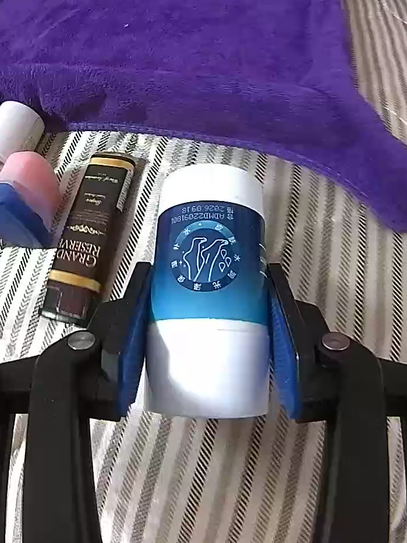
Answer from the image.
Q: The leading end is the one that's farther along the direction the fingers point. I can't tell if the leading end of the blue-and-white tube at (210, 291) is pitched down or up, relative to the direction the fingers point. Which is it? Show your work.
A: Ends: upper (212, 164); lower (208, 417)
Axis, lower to upper (right, down, forward): (0.02, -0.97, 0.23)
Fingers: (0.01, -0.49, 0.87)
Result: up
